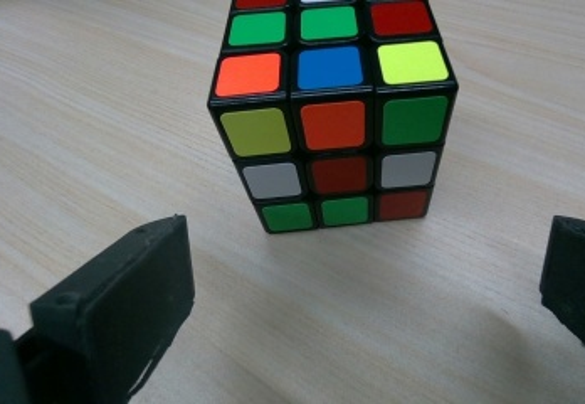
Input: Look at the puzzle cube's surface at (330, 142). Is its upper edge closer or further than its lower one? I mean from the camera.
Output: Closer
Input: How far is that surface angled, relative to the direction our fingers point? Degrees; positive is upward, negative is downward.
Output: -34
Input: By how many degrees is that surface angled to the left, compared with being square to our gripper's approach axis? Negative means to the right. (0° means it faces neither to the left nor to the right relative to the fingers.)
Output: -5
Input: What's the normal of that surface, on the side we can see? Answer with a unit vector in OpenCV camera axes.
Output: (0.00, 0.79, -0.62)
